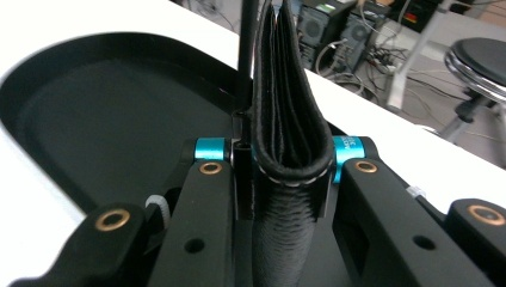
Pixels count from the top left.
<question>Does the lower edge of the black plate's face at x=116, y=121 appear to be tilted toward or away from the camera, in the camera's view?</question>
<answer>toward the camera</answer>
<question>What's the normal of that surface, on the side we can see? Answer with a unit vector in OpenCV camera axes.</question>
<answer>[0.13, -0.65, -0.75]</answer>
